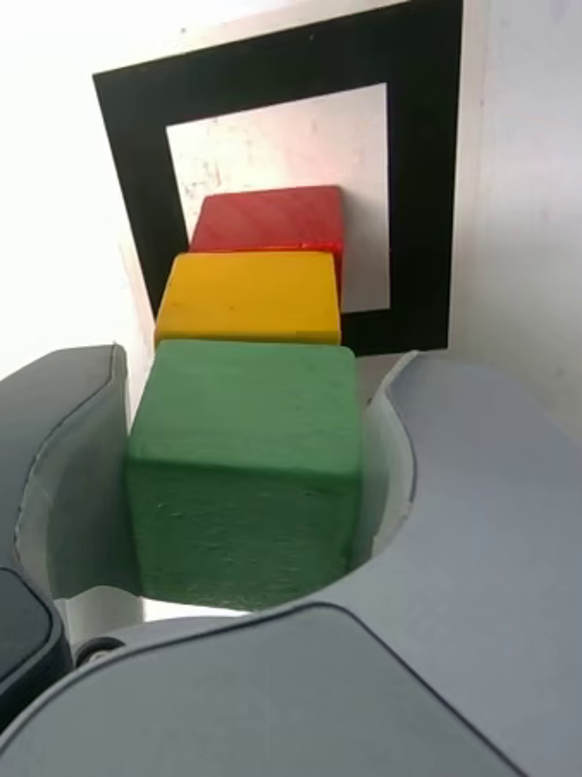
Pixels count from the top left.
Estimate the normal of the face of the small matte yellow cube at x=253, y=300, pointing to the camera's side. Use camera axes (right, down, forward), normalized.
x=0.02, y=-0.78, z=-0.62
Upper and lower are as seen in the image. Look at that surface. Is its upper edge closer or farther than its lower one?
Farther.
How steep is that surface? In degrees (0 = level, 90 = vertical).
88°.
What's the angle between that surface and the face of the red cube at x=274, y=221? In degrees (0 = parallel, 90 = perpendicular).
1°.
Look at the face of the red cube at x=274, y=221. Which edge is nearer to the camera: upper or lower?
Lower.
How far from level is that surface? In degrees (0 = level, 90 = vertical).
89°.
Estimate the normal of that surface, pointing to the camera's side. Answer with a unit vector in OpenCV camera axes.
x=0.00, y=-0.79, z=-0.61
